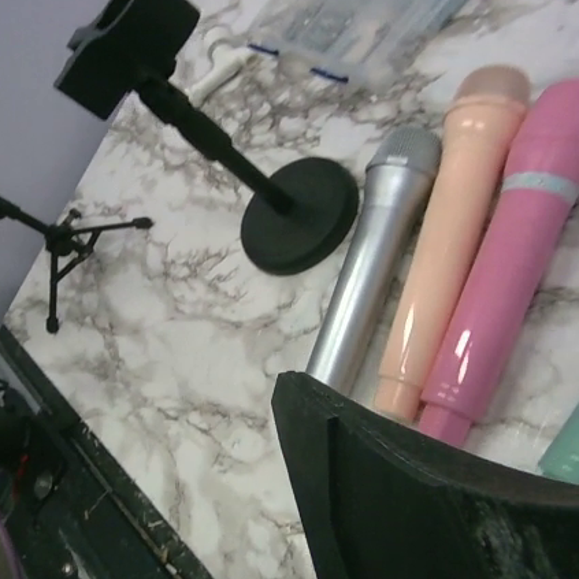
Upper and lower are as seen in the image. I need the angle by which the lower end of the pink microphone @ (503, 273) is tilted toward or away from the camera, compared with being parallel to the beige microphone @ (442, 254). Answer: away by 2 degrees
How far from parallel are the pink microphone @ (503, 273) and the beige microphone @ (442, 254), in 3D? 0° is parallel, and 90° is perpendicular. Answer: 3 degrees
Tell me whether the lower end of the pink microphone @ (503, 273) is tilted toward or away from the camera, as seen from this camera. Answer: toward
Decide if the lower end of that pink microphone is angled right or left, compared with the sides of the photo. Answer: left
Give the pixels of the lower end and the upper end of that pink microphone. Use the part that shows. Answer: (444, 442) and (571, 78)
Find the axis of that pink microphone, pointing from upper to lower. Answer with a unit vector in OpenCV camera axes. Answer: x=-0.33, y=0.93, z=-0.18
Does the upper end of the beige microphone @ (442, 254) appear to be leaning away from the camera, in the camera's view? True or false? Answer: true
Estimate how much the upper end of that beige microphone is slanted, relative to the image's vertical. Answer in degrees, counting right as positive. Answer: 17
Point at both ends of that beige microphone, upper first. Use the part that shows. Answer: (498, 66) and (391, 418)
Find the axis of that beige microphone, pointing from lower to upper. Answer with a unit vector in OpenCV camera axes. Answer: x=0.30, y=-0.93, z=0.22
